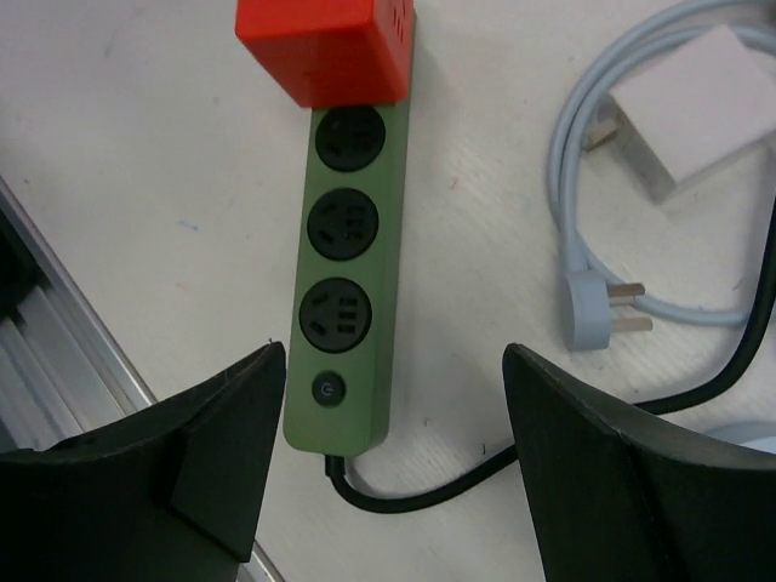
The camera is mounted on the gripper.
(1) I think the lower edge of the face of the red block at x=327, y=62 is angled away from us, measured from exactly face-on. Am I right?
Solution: yes
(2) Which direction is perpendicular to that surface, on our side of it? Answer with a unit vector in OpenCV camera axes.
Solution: x=-0.05, y=0.99, z=-0.13
